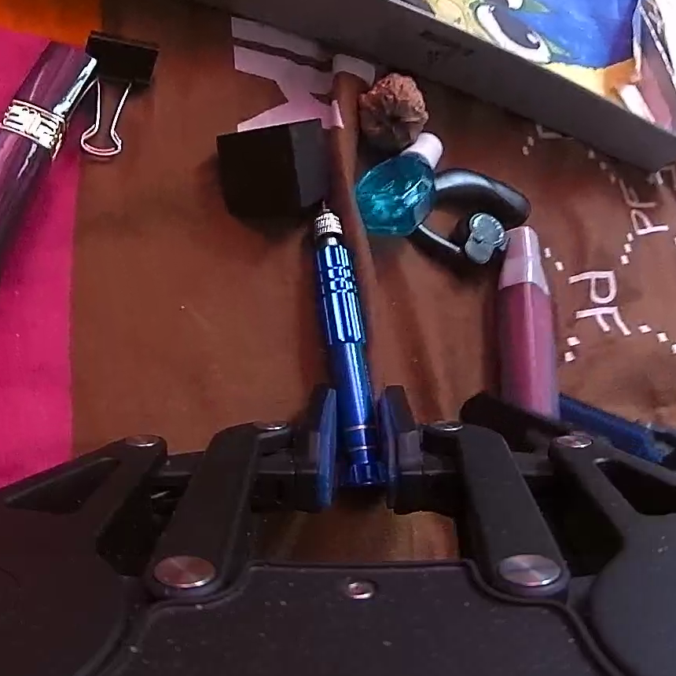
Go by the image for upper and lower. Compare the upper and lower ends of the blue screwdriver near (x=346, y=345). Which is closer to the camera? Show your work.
Ends: lower (x=365, y=485); upper (x=327, y=204)
Axis, upper to lower (right, down, forward): x=0.11, y=0.84, z=-0.54
Result: Lower.

